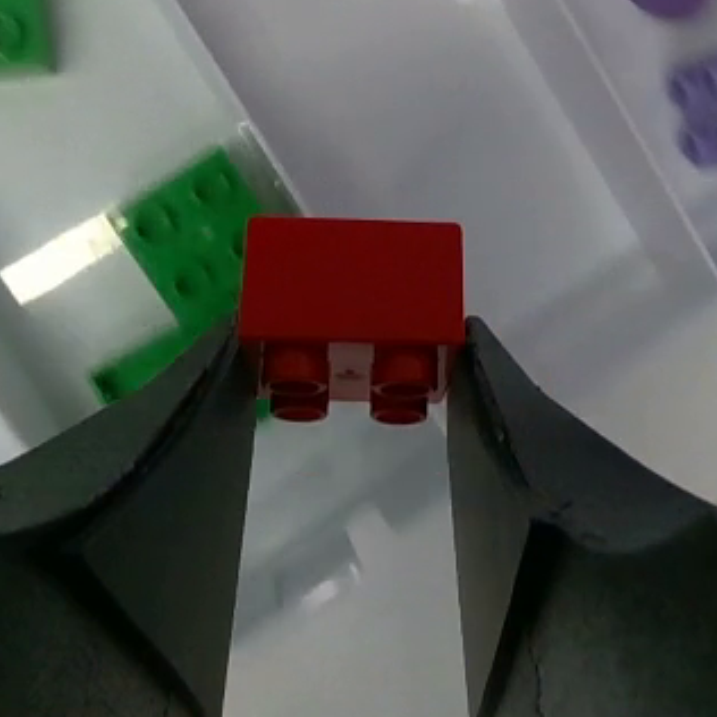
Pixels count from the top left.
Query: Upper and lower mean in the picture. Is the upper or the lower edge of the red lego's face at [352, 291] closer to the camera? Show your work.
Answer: Normal (right, down, forward): x=0.02, y=-0.23, z=-0.97
Result: lower
